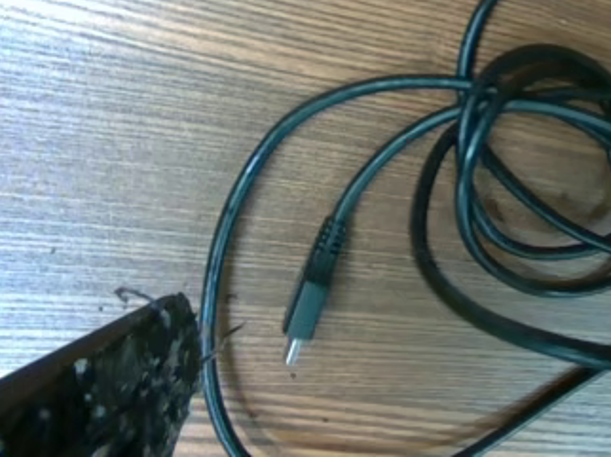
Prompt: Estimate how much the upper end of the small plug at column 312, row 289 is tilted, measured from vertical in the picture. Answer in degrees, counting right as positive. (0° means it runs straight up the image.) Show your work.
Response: Ends: upper column 336, row 219; lower column 286, row 364
Result: 19

